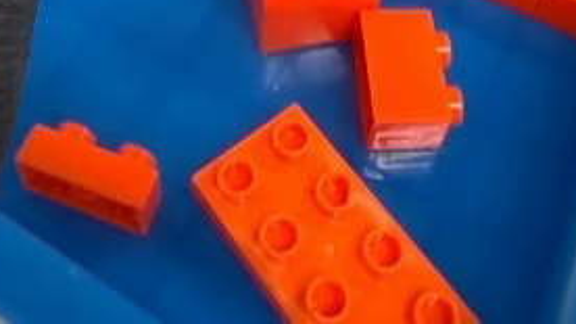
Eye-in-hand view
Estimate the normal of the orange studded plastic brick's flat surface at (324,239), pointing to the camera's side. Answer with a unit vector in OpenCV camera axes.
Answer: [0.00, -0.38, -0.92]
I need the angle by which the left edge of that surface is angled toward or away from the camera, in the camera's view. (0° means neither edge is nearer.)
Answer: toward the camera by 2°
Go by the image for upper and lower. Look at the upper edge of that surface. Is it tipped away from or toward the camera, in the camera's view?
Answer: away from the camera
